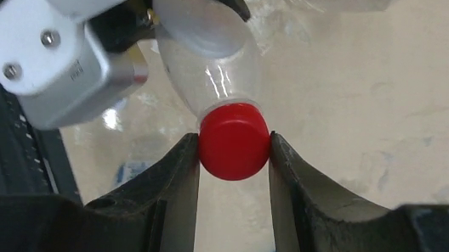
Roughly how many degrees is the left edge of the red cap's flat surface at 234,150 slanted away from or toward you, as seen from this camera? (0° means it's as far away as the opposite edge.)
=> 4° toward
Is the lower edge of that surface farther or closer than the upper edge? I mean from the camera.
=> farther
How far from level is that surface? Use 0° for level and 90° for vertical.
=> 9°
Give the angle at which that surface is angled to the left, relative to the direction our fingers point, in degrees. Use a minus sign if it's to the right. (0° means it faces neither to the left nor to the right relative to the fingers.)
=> -5
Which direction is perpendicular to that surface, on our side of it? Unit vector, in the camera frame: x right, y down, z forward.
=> [0.04, 0.43, -0.90]
